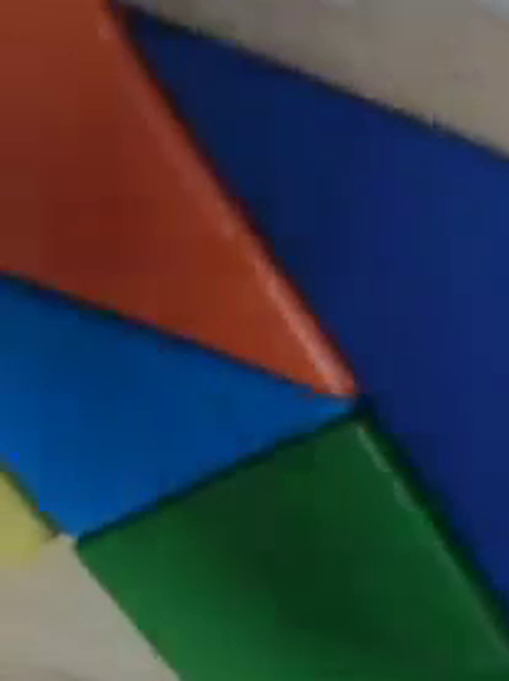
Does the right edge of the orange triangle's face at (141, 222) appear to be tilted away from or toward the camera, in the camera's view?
Toward
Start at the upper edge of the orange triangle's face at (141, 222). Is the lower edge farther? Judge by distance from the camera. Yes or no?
Yes
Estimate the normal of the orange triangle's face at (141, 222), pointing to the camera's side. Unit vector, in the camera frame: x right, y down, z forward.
x=-0.45, y=0.26, z=-0.85
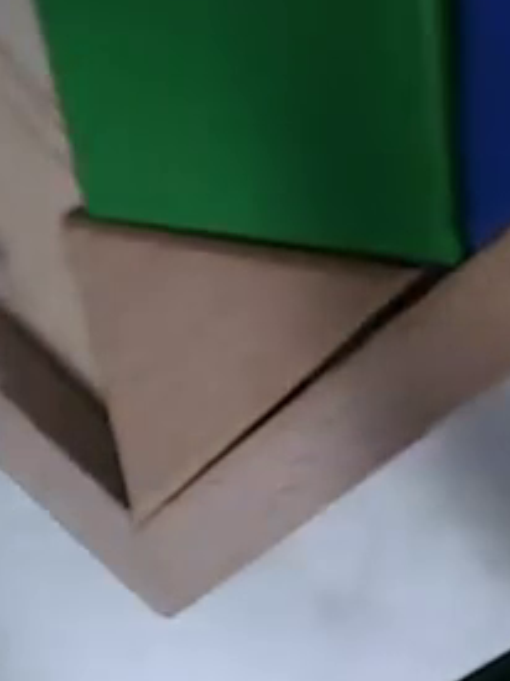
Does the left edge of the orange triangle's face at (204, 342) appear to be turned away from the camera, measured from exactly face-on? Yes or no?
Yes
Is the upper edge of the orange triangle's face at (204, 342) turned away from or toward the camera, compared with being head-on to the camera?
Toward
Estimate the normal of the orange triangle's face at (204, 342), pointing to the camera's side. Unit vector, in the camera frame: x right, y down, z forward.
x=-0.55, y=0.43, z=-0.71
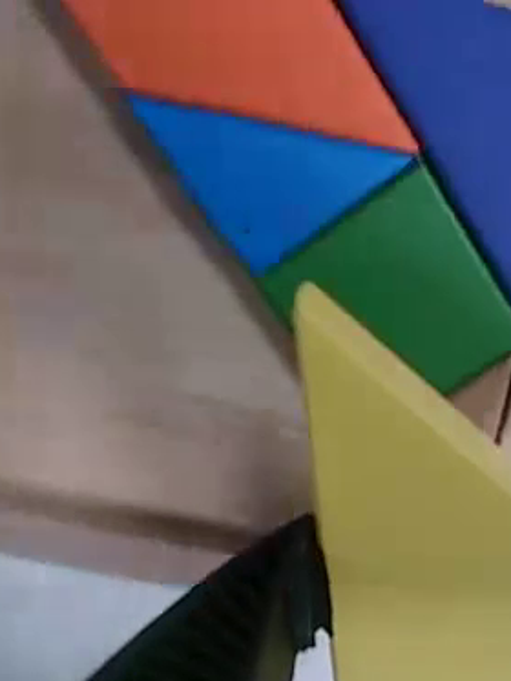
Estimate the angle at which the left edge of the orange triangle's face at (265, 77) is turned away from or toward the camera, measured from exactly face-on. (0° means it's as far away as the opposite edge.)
9° away
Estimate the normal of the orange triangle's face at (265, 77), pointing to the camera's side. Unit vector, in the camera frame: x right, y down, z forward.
x=-0.17, y=0.18, z=-0.97
